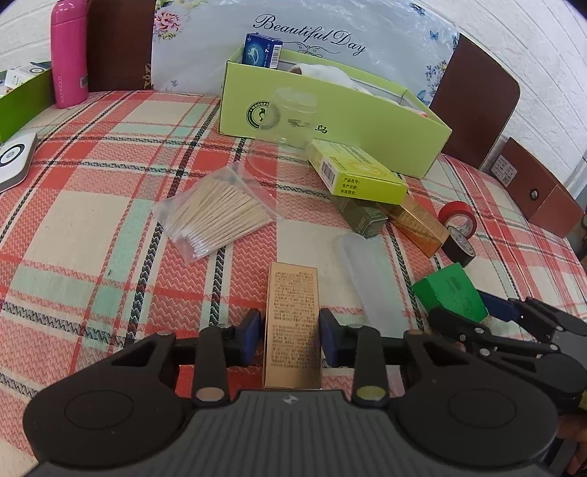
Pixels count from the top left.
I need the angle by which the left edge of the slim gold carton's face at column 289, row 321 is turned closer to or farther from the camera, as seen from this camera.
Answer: Closer to the camera by 8 degrees.
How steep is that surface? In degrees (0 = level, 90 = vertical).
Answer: 7 degrees.
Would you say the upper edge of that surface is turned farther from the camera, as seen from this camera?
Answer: Yes.
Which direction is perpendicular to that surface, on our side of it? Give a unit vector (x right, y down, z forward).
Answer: (0.14, -0.67, -0.73)
